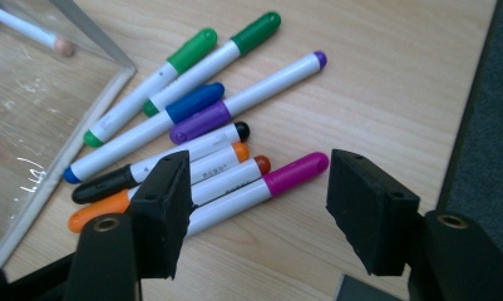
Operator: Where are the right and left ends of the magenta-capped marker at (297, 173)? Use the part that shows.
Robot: (327, 158) and (267, 187)
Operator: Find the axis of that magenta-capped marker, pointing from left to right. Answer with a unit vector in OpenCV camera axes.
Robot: (0.90, -0.42, 0.10)
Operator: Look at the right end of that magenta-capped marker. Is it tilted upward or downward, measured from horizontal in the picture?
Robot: up
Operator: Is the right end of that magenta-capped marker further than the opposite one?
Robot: yes
